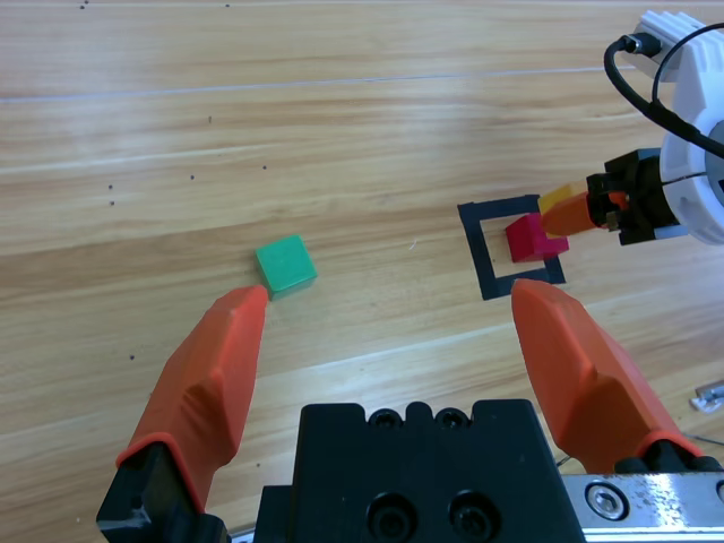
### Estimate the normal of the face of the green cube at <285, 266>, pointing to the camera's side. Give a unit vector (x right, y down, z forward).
[0.23, -0.25, -0.94]

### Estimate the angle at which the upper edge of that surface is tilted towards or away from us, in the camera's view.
15 degrees away

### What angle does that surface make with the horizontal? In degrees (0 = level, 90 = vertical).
1 degree

